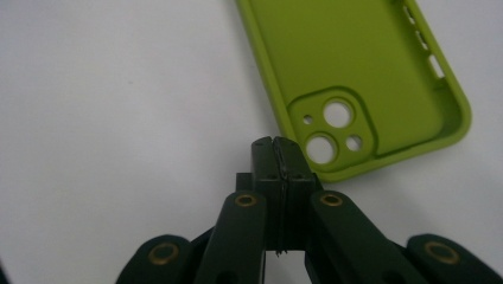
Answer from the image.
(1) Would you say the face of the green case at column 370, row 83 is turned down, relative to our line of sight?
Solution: No
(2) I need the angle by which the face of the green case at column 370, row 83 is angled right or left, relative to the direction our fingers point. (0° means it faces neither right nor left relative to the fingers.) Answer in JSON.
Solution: {"direction": "left", "degrees": 1}
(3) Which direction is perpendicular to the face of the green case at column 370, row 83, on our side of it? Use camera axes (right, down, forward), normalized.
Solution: x=-0.01, y=-0.21, z=-0.98
